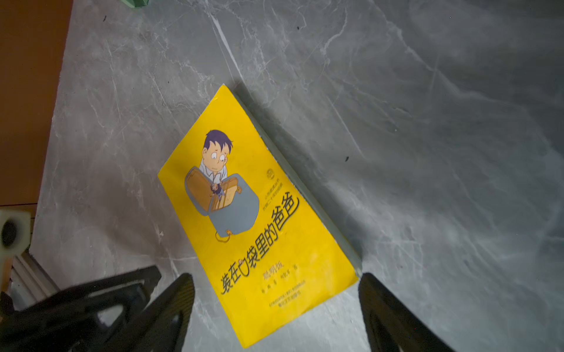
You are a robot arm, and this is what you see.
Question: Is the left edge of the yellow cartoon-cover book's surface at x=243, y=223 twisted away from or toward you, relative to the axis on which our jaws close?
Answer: Away.

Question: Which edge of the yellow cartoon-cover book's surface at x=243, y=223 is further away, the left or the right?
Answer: Left.

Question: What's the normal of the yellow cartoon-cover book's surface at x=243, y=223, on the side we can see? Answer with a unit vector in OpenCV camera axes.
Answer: x=-0.42, y=0.01, z=-0.91

